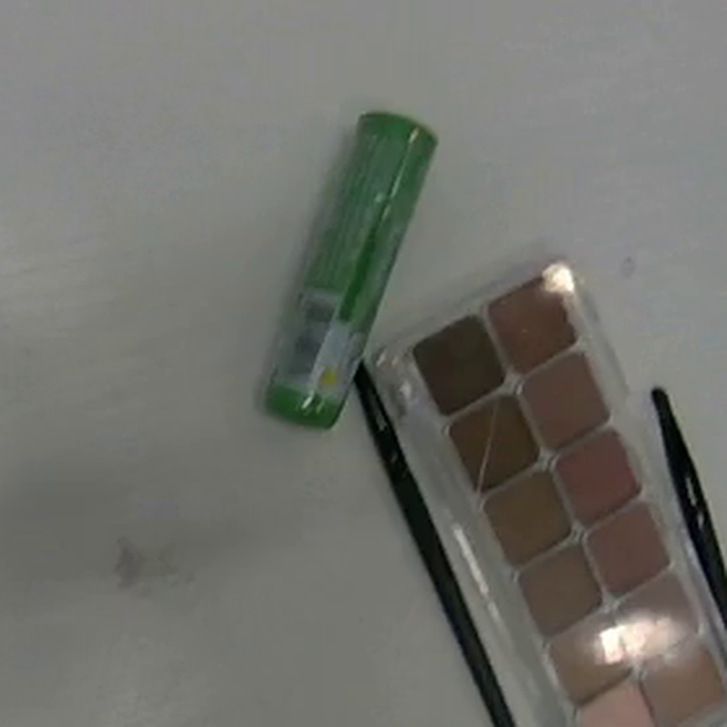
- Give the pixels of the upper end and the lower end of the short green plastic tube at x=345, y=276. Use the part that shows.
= x=403, y=115 and x=293, y=422
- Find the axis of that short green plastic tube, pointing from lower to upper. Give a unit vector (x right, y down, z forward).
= x=0.32, y=-0.93, z=0.17
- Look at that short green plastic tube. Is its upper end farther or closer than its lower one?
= farther
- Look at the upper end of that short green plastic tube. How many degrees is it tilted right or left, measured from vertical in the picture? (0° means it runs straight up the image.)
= right by 20 degrees
